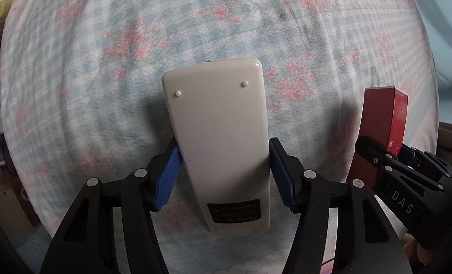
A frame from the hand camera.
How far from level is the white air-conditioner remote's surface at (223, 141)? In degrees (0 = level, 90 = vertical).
13°
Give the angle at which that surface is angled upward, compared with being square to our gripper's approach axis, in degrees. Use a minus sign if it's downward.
3
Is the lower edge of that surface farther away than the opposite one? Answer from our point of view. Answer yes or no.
yes
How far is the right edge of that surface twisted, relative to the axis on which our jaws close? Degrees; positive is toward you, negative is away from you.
-3
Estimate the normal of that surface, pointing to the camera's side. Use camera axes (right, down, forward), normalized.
(0.07, 0.43, -0.90)
